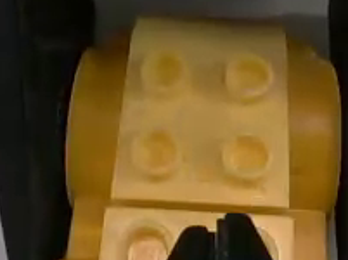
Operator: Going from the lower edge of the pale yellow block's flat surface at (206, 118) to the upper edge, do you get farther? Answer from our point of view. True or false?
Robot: true
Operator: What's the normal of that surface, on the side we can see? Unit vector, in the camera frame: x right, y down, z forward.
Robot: x=-0.03, y=-0.37, z=-0.93
